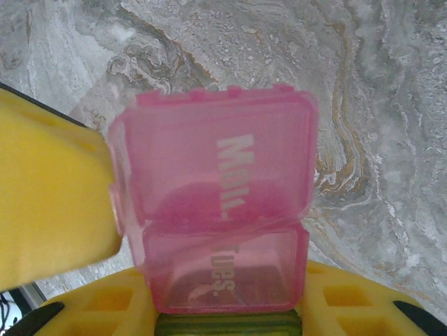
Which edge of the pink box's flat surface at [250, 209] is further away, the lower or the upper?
lower
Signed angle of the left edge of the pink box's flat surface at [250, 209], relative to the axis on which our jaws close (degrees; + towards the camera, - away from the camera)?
2
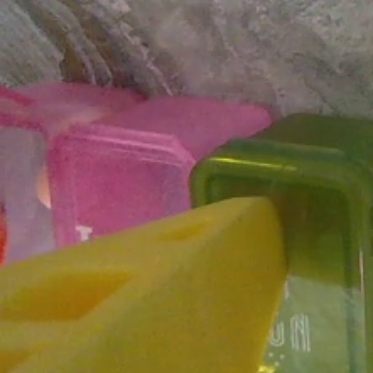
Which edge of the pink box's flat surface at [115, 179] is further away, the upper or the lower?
lower
